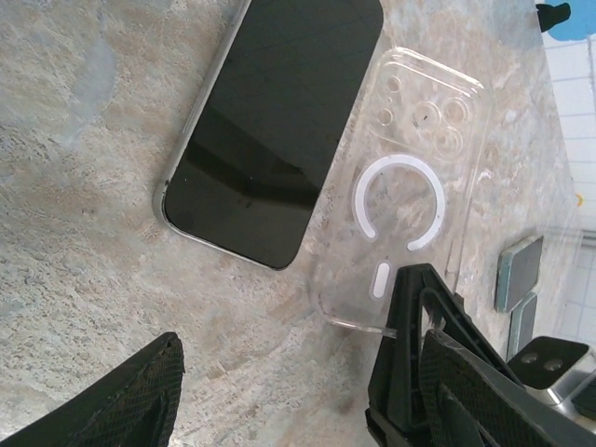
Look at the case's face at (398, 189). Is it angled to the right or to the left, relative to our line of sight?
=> Right.
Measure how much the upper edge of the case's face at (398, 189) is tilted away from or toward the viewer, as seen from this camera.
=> 8° toward.
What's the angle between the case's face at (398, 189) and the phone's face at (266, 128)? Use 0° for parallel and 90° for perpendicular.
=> 1°.
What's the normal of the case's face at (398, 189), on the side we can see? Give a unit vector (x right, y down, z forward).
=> x=0.69, y=0.12, z=-0.71
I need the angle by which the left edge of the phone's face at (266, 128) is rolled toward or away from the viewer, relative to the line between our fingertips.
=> 44° toward.
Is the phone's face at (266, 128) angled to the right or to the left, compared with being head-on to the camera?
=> Right.
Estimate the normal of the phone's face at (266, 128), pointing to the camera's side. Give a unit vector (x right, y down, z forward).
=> x=0.69, y=0.14, z=-0.71
